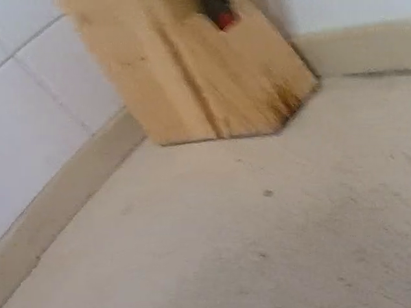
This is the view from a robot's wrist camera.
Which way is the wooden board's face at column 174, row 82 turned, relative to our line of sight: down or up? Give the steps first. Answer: Normal (right, down, forward): (-0.53, 0.65, -0.54)
Result: Down.
